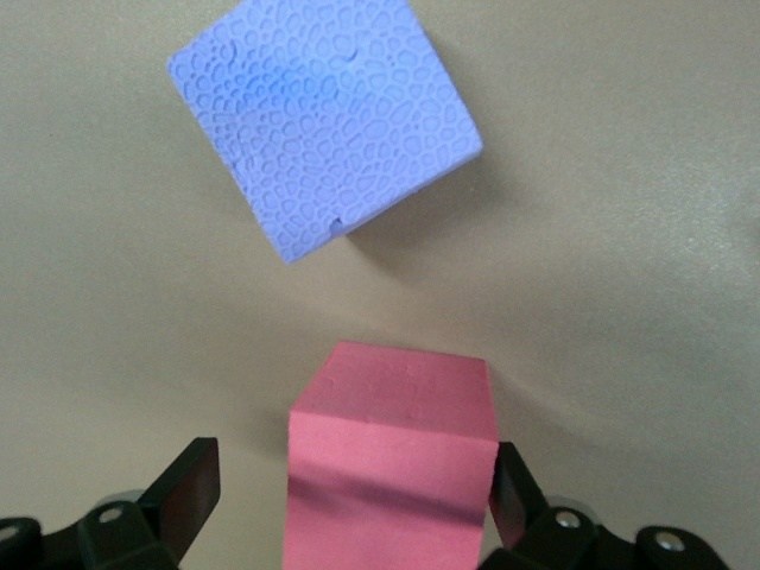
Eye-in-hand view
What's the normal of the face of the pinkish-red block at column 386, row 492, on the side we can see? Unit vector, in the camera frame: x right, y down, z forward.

x=-0.15, y=0.21, z=-0.97

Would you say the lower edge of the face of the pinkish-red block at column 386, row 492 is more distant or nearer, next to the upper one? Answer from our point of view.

more distant

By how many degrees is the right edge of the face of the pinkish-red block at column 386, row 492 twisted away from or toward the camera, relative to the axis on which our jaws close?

8 degrees toward

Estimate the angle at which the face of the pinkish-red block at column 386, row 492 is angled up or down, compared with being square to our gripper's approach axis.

8 degrees down

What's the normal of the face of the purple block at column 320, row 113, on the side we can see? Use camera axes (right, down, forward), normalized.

x=-0.17, y=0.22, z=-0.96

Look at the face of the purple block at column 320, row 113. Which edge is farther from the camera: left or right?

left

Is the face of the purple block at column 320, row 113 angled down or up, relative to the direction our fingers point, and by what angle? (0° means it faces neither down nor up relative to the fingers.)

8 degrees down

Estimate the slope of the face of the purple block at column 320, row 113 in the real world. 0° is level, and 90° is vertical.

1 degree

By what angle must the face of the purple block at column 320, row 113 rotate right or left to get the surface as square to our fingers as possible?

turn it 10 degrees right

